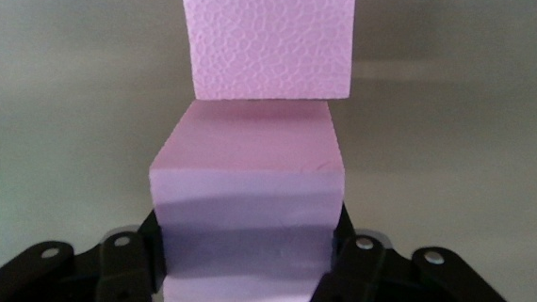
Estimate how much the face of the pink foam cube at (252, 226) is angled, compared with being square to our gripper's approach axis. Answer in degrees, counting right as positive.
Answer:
-2
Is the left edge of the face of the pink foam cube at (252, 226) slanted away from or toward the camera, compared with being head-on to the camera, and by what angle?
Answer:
Away by 6 degrees
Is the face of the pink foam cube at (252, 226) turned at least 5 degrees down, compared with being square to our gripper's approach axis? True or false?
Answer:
True
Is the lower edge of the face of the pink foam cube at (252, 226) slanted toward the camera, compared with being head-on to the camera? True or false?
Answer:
False
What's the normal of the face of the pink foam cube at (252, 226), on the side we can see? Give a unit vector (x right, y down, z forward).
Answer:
[-0.05, 0.51, -0.86]
